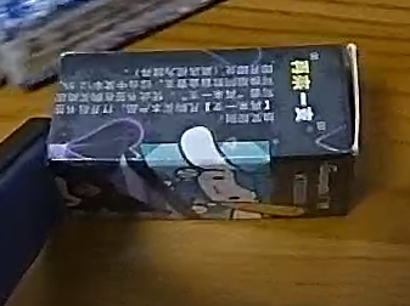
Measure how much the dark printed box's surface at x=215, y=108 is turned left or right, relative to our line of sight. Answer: 5 degrees left.
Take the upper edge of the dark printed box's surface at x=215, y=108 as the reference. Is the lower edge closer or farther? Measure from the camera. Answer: Closer.
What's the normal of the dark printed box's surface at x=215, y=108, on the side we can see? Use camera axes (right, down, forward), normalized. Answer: x=-0.08, y=-0.47, z=-0.88
